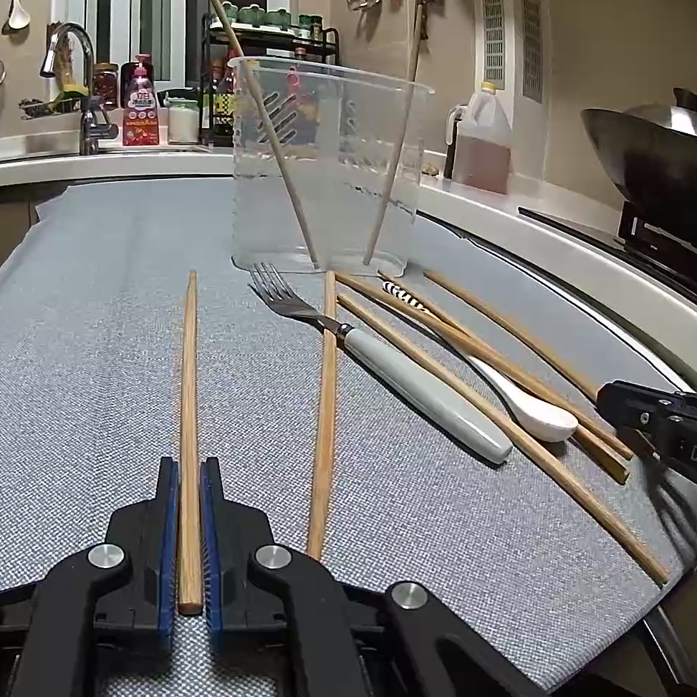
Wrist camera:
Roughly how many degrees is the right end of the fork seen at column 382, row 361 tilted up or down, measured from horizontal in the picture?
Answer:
34° down
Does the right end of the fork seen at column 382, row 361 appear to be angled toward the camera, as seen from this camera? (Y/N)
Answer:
Y
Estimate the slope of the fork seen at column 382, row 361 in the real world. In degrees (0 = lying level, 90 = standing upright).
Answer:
2°
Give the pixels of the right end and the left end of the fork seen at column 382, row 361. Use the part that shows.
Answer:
column 509, row 454 and column 247, row 275
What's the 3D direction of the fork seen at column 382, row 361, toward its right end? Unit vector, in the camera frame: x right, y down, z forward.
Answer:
[0.62, 0.41, -0.67]
